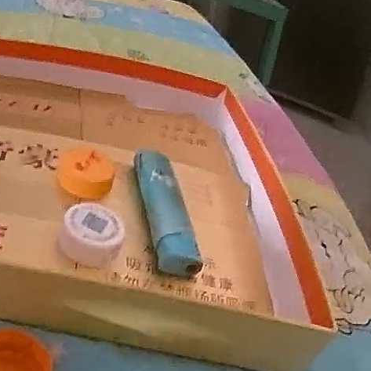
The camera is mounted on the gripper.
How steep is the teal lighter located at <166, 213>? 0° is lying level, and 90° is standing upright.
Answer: 4°
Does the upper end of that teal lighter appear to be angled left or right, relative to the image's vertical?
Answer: left
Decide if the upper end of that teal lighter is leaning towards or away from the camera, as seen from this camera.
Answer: away
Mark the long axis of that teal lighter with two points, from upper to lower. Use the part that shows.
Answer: <146, 148> and <183, 280>
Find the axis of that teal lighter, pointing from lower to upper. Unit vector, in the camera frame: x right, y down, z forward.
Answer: x=-0.23, y=-0.64, z=0.74
